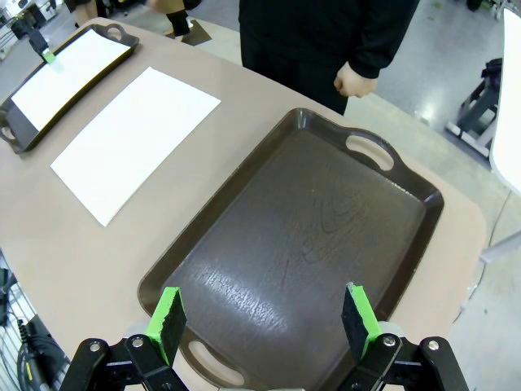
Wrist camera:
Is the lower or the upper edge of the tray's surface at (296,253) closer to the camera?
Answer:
Lower
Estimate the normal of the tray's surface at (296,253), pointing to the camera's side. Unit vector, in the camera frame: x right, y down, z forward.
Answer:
x=-0.04, y=-0.42, z=-0.91
